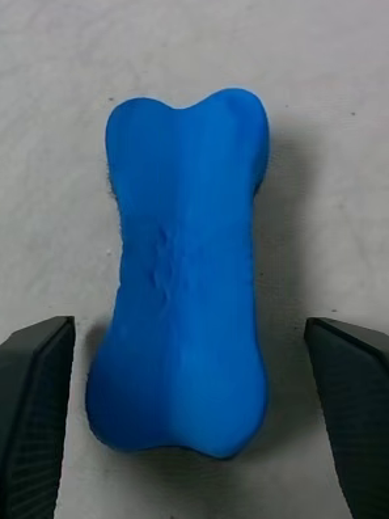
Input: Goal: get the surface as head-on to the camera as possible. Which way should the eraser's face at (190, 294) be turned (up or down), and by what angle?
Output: Turn it down by 18 deg.
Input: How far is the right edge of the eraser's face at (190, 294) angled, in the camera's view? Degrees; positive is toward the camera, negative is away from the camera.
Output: 7
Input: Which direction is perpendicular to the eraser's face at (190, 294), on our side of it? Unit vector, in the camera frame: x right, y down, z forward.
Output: x=-0.11, y=-0.37, z=-0.92
